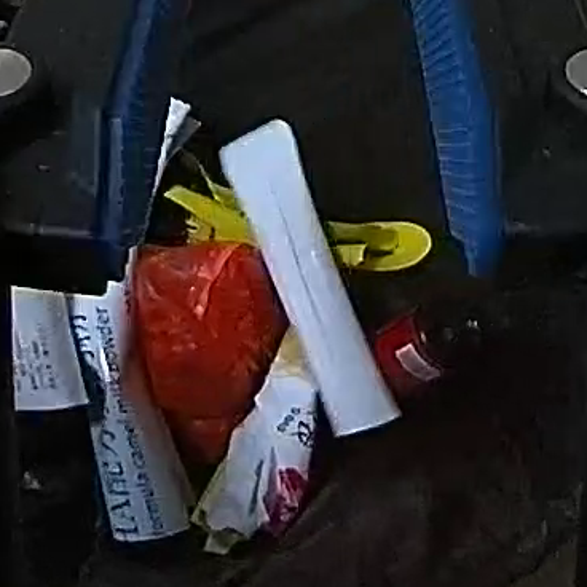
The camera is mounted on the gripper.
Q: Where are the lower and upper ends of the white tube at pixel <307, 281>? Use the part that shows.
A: <370, 430> and <248, 129>
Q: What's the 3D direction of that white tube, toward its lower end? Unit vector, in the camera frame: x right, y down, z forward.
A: x=0.34, y=0.94, z=-0.05
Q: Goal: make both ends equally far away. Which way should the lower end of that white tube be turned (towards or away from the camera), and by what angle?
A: turn it 3° away from the camera
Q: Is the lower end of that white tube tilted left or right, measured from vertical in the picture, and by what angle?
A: 22° right
